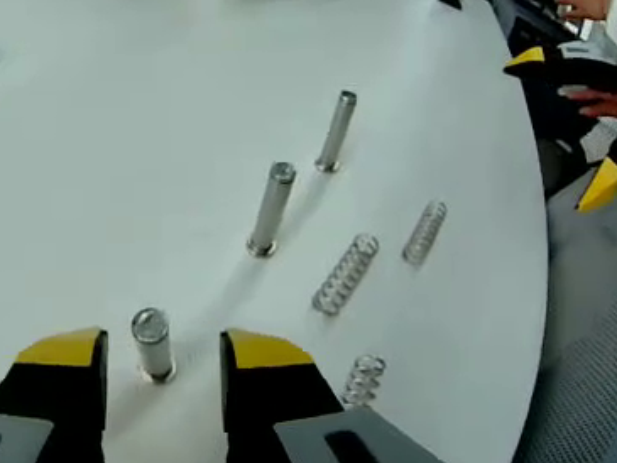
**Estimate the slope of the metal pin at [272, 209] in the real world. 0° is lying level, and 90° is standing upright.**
90 degrees

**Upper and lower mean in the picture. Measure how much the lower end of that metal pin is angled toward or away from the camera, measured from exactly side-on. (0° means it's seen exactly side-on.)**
away by 50 degrees

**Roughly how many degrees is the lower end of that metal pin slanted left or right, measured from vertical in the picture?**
left by 17 degrees

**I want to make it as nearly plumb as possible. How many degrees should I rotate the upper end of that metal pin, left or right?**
0 degrees

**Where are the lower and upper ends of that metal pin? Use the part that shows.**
[257, 256] and [285, 162]

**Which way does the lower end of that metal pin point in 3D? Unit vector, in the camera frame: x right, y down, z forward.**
[-0.27, 0.59, 0.76]

